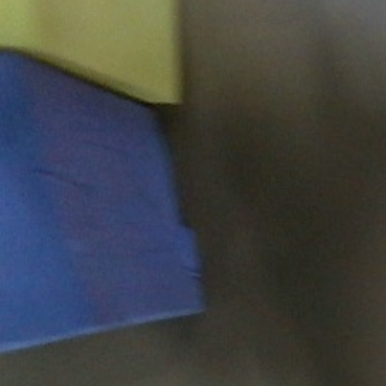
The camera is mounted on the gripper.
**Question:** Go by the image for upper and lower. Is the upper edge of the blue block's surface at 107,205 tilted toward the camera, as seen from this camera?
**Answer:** No.

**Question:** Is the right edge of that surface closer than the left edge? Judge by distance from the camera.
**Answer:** No.

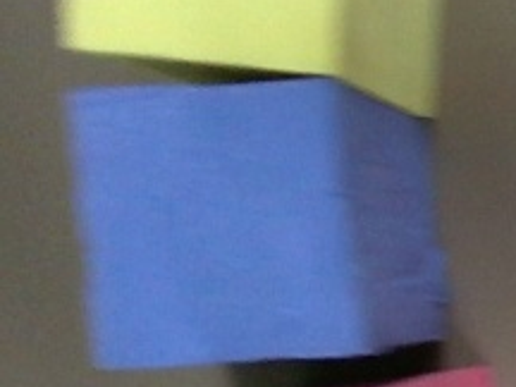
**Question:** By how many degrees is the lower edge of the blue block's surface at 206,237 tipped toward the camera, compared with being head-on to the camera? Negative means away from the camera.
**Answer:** 4

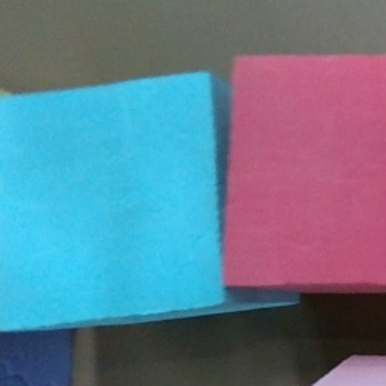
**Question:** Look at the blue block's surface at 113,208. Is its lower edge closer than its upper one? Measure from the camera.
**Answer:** Yes.

